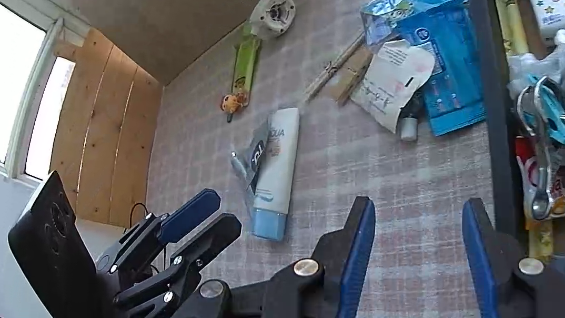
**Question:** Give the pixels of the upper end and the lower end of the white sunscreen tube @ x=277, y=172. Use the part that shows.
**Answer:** x=289, y=106 and x=268, y=239

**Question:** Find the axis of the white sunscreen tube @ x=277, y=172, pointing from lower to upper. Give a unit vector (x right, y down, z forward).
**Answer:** (0.17, -0.97, 0.19)

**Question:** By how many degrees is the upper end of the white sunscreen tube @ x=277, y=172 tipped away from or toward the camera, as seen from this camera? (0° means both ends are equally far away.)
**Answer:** 9° away from the camera

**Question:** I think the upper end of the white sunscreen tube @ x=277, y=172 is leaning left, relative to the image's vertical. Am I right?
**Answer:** no

